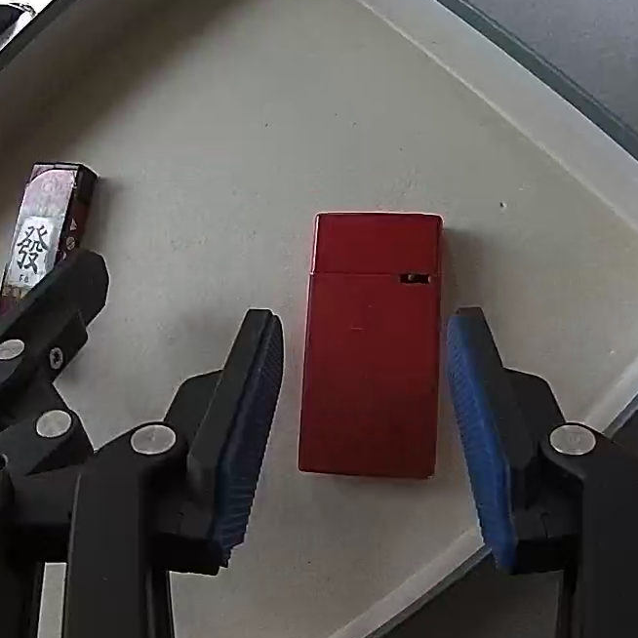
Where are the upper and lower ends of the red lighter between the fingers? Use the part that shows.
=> (380, 212) and (364, 475)
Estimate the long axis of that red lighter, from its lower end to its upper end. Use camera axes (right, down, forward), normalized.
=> [0.08, -0.99, 0.10]
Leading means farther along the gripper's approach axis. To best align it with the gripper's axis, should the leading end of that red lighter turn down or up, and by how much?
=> turn it 55 degrees down
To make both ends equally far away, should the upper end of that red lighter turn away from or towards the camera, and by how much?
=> turn it 4 degrees towards the camera
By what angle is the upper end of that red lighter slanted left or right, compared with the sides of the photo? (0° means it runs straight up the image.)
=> 4 degrees right
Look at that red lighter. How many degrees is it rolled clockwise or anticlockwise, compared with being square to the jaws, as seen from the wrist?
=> 4 degrees clockwise
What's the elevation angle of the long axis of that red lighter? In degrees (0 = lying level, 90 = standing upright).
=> 1 degree
